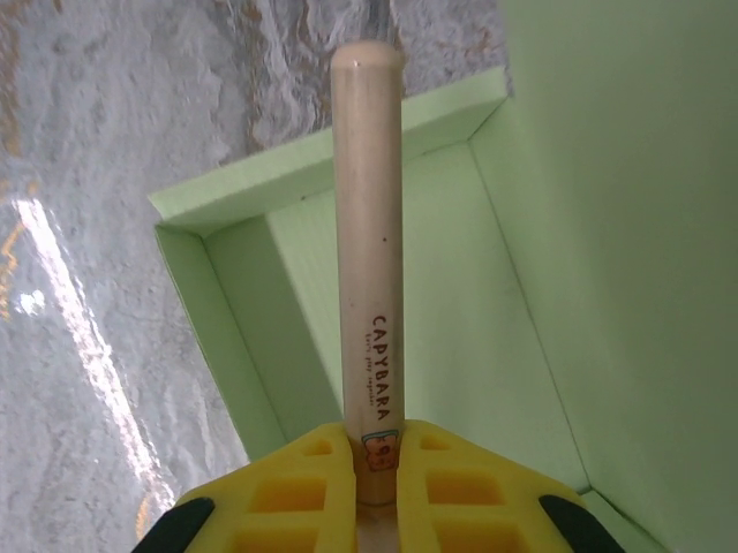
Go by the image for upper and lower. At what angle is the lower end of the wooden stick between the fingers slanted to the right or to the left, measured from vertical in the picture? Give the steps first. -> Ends: lower 377,505; upper 366,40
Result: right by 1°
